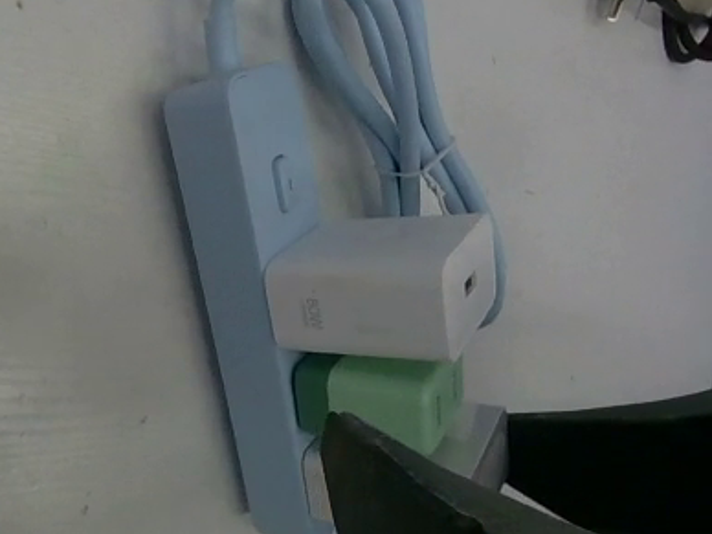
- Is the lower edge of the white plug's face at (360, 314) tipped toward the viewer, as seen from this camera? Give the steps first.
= Normal (right, down, forward): [-0.36, 0.35, -0.87]
Result: No.
